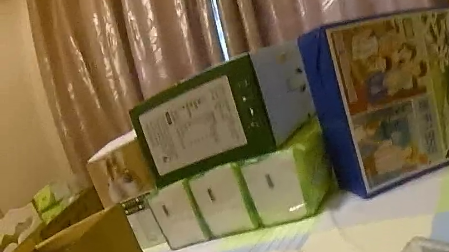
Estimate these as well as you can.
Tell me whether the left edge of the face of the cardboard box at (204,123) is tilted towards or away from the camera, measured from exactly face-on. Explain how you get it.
Normal (right, down, forward): (-0.45, 0.25, -0.86)
Result: Away from the camera
